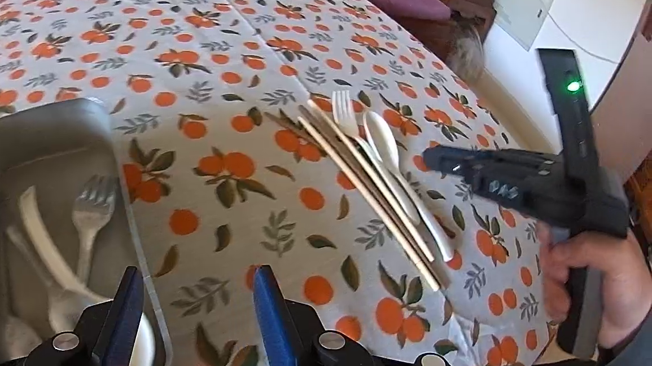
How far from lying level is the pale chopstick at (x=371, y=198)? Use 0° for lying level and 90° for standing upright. 1 deg
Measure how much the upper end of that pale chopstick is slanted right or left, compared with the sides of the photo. 39 deg left
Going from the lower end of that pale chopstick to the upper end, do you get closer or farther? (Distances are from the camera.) Farther
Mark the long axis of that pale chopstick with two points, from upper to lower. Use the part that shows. (x=295, y=111) and (x=438, y=290)
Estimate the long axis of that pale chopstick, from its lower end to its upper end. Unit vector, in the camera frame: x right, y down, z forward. (-0.60, -0.73, 0.31)
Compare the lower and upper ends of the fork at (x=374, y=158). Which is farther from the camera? The upper end
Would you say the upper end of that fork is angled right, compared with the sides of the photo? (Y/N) N
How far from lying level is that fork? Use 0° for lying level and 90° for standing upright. 3 deg
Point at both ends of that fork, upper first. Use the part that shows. (x=326, y=96) and (x=417, y=223)
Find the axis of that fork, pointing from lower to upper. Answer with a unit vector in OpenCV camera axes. (-0.45, -0.74, 0.49)
